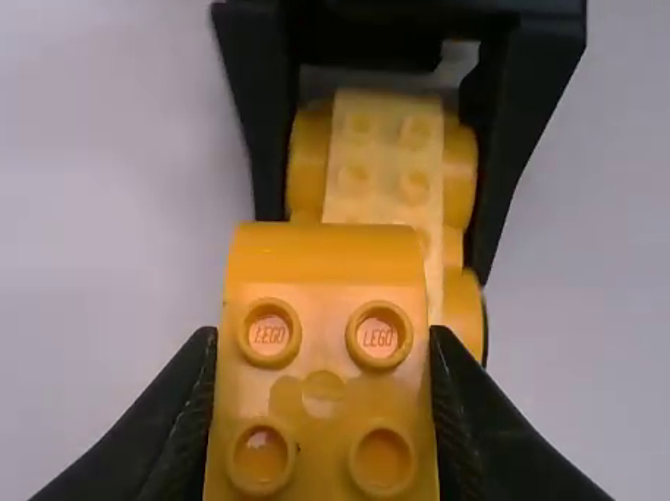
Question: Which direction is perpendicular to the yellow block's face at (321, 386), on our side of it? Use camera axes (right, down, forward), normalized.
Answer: [0.05, -0.28, -0.96]

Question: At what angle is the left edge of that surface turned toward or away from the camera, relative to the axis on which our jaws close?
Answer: 1° toward

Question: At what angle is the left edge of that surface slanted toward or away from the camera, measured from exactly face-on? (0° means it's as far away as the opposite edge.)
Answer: 2° toward

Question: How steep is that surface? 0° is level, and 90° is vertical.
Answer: 4°

